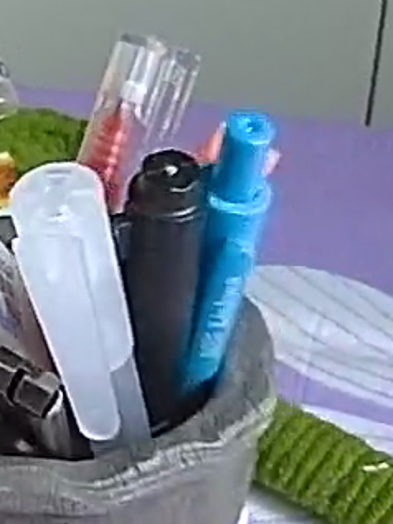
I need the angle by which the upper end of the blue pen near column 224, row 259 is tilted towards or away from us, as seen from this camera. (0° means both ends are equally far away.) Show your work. Ends: upper column 251, row 110; lower column 196, row 407
Axis, lower to upper (right, down, forward): (0.14, -0.82, -0.56)
Result: Towards by 34 deg
